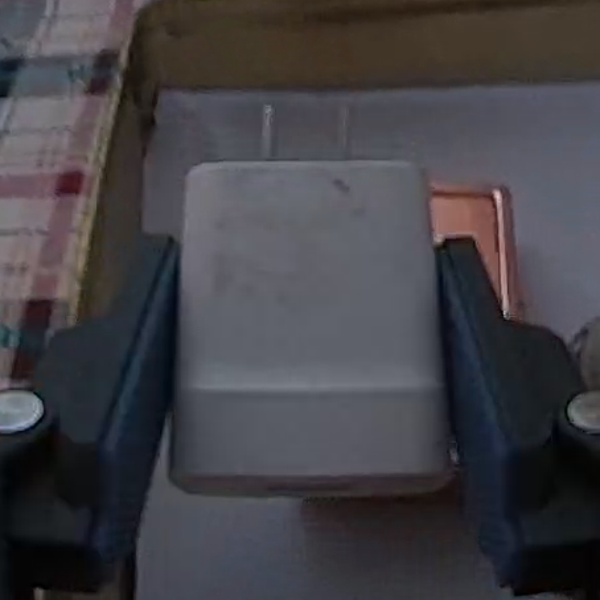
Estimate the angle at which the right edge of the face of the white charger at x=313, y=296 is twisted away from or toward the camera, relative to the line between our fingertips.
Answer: 3° toward
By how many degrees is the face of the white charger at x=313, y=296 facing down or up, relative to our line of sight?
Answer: 26° up
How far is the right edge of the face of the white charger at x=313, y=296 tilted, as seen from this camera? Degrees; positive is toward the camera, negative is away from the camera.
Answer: 2
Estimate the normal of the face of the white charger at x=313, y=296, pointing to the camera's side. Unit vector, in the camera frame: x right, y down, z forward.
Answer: x=-0.04, y=-0.44, z=-0.90
